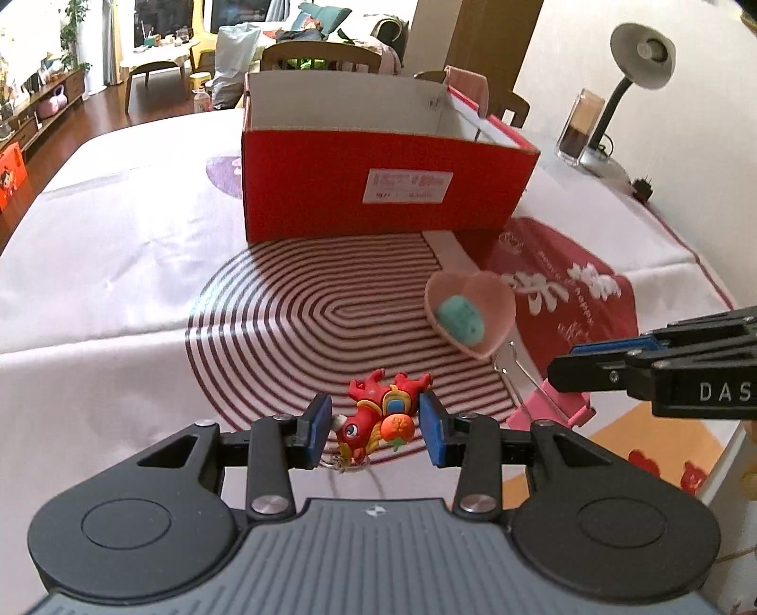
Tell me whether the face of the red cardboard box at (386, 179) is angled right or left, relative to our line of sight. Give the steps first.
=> Normal (right, down, forward): (0.29, 0.80, -0.53)
Result: right
